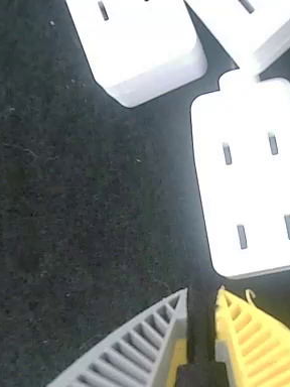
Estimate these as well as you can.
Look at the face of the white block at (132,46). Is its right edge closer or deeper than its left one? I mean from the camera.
Closer

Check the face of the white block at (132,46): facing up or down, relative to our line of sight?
Up

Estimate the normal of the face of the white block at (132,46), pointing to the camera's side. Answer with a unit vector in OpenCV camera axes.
(-0.35, -0.12, -0.93)

